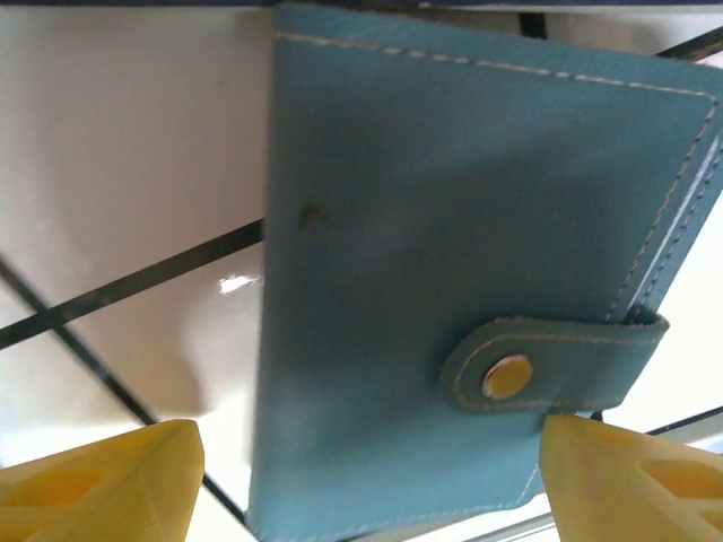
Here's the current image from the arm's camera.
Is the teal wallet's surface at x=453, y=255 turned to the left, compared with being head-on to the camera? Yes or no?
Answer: no
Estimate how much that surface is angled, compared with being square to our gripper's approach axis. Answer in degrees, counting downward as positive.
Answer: 3
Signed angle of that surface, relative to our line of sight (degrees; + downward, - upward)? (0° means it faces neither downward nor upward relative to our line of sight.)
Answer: 28
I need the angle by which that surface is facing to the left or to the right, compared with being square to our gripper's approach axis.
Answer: right by 11 degrees
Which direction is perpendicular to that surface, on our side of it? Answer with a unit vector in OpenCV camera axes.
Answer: x=0.19, y=0.46, z=-0.87
